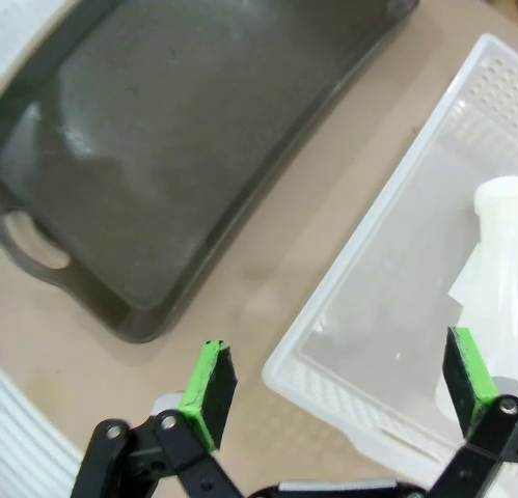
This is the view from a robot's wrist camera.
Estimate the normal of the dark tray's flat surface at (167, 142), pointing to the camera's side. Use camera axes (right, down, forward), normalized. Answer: [-0.08, -0.11, -0.99]
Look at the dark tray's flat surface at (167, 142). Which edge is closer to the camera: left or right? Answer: the right edge
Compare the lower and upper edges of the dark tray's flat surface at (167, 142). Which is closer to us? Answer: the lower edge
